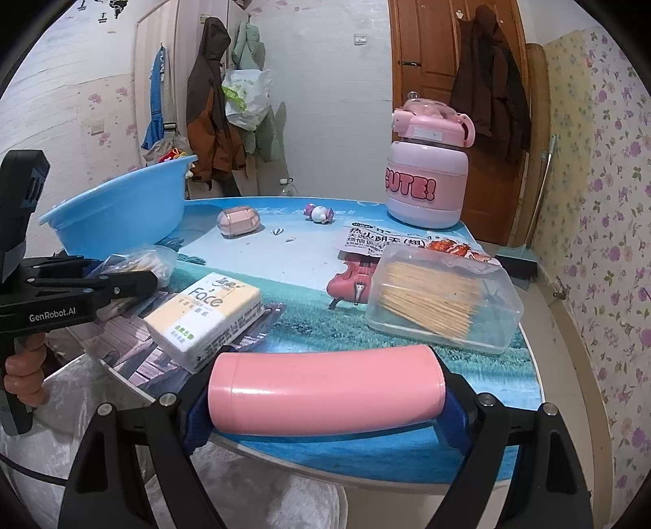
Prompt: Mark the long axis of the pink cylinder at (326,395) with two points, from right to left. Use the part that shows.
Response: (443,378) and (208,394)

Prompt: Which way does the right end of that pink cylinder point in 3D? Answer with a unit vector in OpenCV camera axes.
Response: (1.00, -0.02, 0.09)

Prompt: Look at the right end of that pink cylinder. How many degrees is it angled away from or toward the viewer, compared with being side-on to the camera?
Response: away from the viewer by 5 deg

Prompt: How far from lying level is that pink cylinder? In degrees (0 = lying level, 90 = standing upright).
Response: 1 deg

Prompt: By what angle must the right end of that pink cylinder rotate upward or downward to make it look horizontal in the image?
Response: turn it downward by 4 deg

